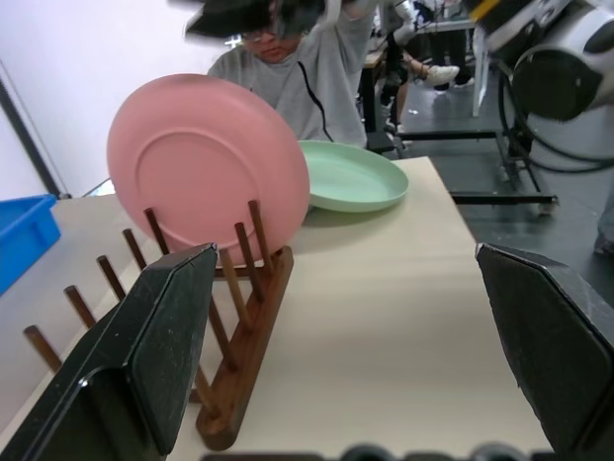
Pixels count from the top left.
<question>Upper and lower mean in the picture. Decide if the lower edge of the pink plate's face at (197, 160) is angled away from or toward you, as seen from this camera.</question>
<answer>away</answer>
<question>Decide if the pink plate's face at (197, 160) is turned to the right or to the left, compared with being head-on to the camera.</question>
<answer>left</answer>
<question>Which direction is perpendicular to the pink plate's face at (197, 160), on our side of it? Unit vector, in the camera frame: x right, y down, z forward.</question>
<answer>x=-0.15, y=0.52, z=-0.84</answer>
